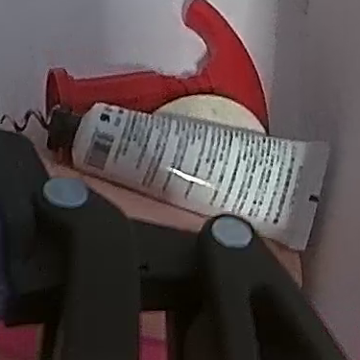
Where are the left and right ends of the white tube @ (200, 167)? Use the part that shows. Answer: (77, 130) and (322, 200)
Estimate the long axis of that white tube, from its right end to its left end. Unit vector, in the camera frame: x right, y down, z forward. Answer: x=-0.93, y=-0.31, z=-0.18
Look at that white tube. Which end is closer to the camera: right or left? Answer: left
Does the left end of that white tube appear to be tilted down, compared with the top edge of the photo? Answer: no
